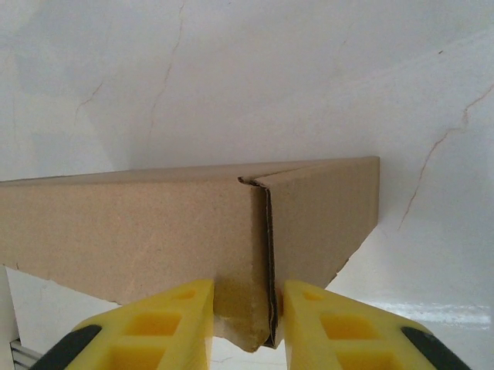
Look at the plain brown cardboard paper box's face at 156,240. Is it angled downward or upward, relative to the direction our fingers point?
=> Up
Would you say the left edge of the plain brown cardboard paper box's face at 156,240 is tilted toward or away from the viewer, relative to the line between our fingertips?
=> Away
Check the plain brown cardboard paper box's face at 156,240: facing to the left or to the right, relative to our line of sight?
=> Left
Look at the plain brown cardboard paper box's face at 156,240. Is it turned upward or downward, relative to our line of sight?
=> Down
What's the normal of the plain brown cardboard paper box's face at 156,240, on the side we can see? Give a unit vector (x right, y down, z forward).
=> (-0.56, 0.09, -0.82)
